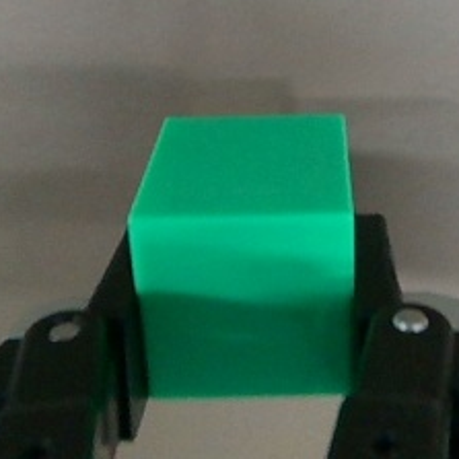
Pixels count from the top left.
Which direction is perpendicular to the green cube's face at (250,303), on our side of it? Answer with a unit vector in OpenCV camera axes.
[-0.12, 0.45, -0.88]

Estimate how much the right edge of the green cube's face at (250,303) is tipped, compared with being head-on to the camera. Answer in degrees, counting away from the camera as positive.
-7

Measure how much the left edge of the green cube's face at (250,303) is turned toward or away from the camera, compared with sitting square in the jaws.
2 degrees away

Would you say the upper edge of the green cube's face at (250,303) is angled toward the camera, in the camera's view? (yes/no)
Yes

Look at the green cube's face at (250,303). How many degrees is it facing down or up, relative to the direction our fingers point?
2 degrees down

